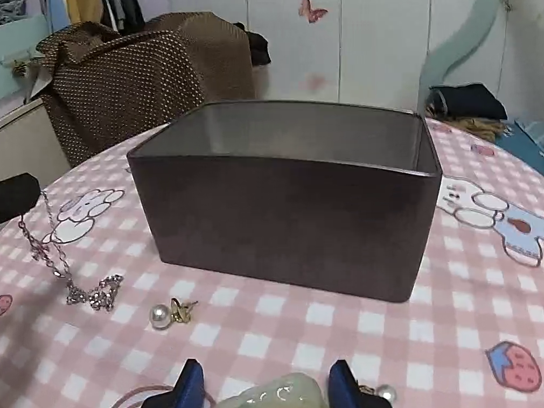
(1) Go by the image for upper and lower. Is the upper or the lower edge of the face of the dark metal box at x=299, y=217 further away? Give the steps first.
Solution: Normal (right, down, forward): [-0.30, 0.51, -0.81]
Result: The lower edge.
